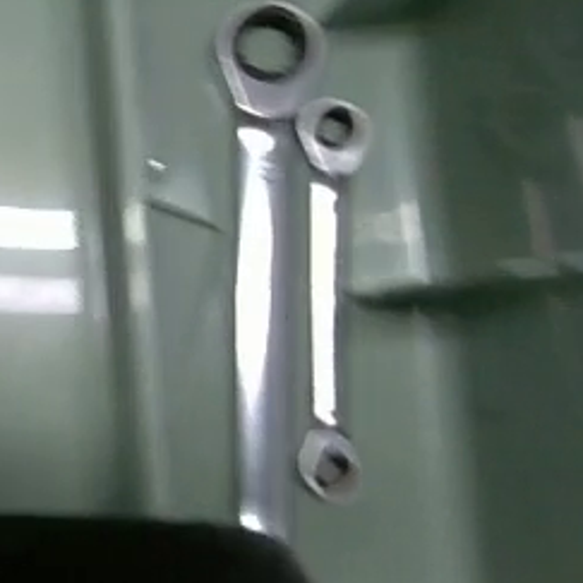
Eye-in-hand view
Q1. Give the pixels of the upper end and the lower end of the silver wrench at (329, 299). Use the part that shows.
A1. (332, 98) and (325, 502)

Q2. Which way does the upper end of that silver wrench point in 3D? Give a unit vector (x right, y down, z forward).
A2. x=0.03, y=-1.00, z=0.03

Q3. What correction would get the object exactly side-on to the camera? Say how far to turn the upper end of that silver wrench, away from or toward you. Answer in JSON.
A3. {"turn": "toward", "degrees": 2}

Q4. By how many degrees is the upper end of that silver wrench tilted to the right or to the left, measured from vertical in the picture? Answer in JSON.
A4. {"direction": "right", "degrees": 1}

